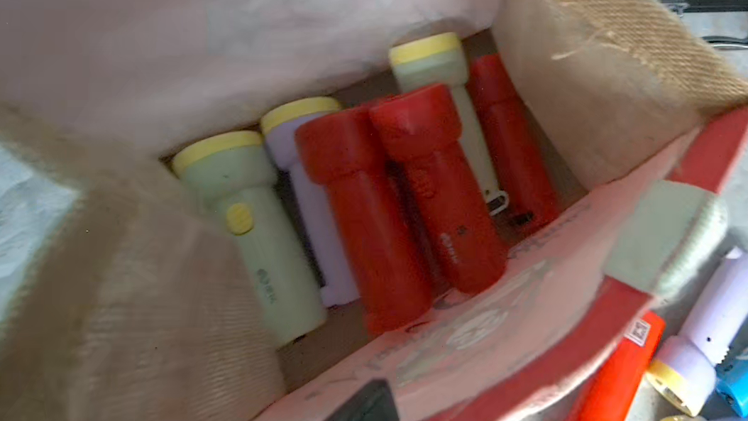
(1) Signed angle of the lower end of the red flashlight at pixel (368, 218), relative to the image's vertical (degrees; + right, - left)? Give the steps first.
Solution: Ends: lower (406, 323); upper (330, 113)
Result: 20
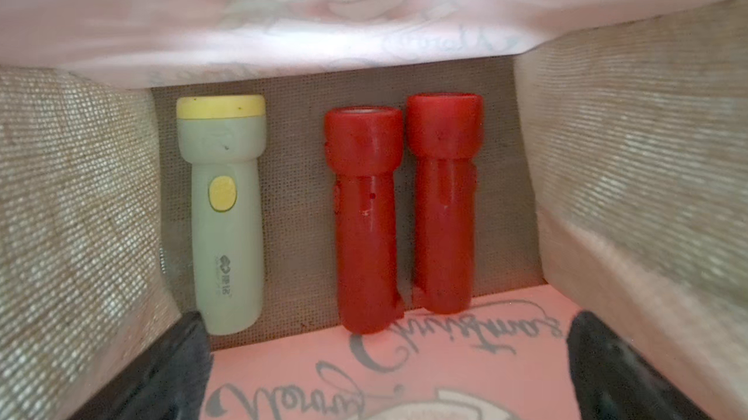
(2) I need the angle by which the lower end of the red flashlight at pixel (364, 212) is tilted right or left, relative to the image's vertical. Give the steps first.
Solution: Ends: lower (367, 333); upper (360, 106)
Result: 2° right
